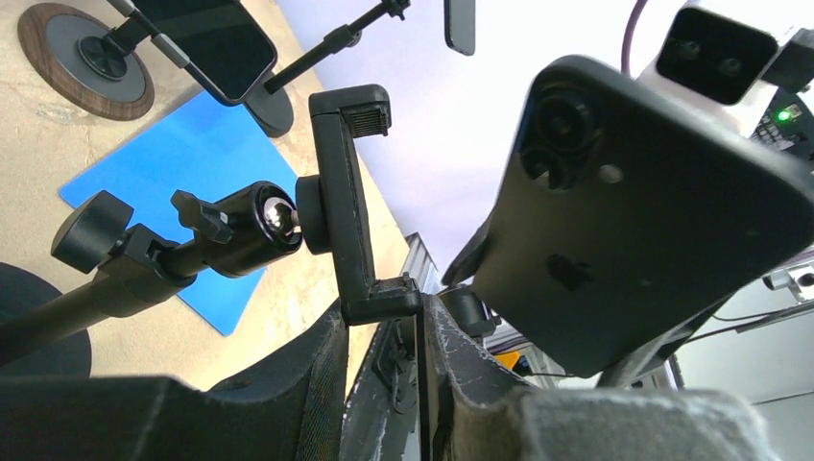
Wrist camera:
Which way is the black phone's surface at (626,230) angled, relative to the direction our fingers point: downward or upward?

Downward

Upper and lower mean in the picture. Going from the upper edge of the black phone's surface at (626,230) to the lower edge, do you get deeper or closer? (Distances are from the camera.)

Deeper

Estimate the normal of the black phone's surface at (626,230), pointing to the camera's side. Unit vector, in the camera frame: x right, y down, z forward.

[-0.67, 0.64, -0.38]

